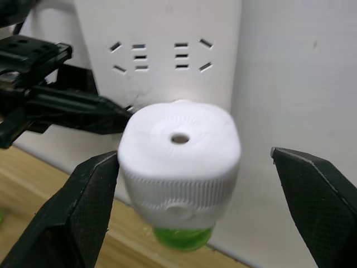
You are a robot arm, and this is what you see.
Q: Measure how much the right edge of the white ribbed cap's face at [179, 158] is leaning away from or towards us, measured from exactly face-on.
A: towards by 2°
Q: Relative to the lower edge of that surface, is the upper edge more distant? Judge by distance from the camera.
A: yep
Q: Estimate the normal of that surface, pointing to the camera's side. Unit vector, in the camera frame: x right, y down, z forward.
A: (-0.03, -0.75, -0.66)
